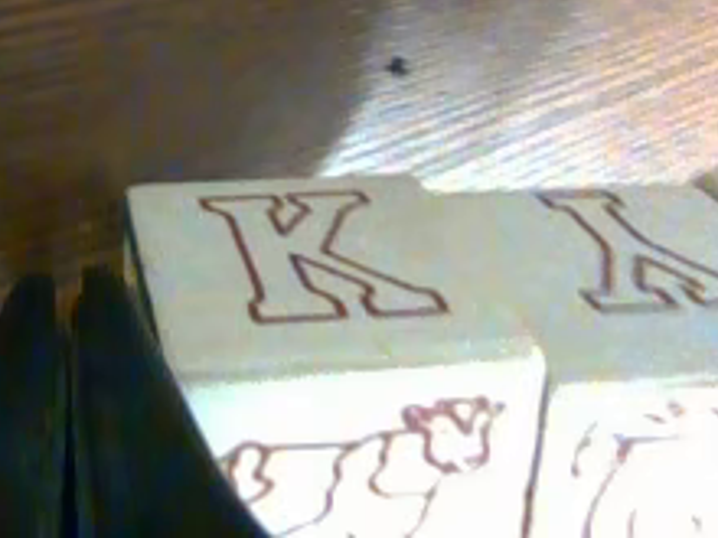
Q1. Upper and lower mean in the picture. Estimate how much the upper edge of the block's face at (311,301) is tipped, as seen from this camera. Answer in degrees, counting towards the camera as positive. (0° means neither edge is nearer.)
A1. -58

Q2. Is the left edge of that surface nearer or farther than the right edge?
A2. Nearer.

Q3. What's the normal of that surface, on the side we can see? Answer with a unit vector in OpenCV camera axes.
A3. [0.14, -0.86, -0.49]

